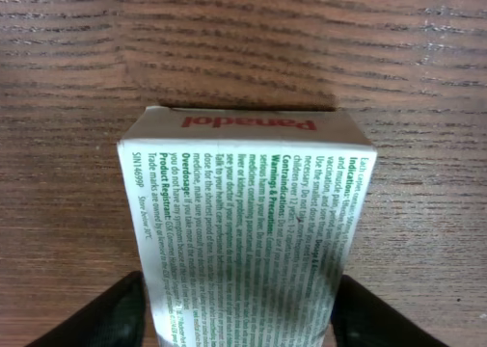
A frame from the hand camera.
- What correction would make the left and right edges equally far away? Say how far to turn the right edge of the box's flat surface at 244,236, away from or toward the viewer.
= turn it toward the viewer by 1°
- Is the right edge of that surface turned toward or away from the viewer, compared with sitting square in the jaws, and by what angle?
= away by 2°
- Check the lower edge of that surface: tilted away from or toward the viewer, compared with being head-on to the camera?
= away
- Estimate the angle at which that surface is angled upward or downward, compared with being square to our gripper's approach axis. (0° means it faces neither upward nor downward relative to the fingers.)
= down by 5°
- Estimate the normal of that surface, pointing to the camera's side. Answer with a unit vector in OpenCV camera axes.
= [0.02, 0.50, -0.87]
